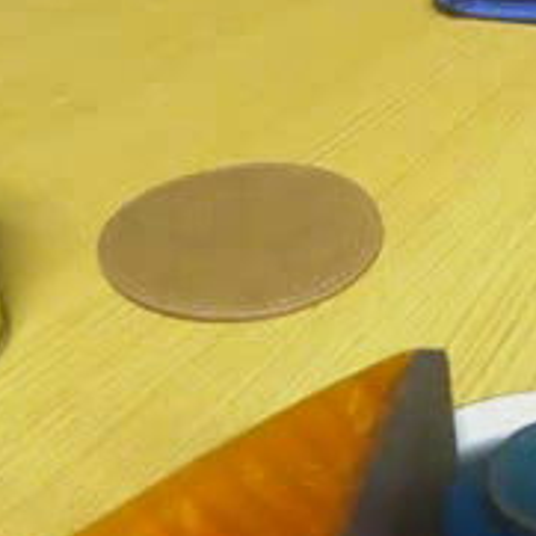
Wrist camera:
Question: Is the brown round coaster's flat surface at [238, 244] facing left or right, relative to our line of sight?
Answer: Left.

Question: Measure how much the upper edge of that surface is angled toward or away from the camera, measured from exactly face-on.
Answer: 55 deg away.

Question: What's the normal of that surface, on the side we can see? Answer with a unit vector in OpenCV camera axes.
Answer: [-0.14, -0.80, -0.59]

